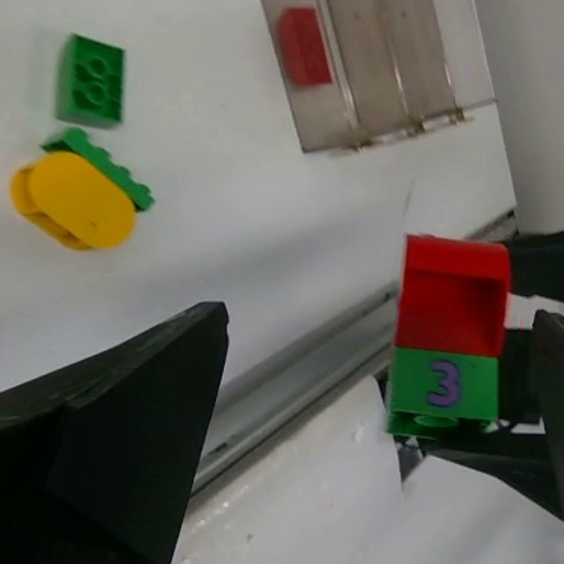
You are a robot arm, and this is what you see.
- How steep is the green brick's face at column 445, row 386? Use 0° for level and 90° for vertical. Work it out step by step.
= Normal (right, down, forward): (-0.17, -0.21, -0.96)
Up: (0.64, -0.01, -0.77)
Result: 50 degrees
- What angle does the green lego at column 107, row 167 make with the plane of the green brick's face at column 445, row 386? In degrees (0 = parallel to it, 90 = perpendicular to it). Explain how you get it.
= Ends: right column 152, row 204; left column 59, row 126
Axis, left to right (right, down, forward): (0.65, 0.57, 0.51)
Other normal: (-0.17, -0.21, -0.96)
Result: 46 degrees
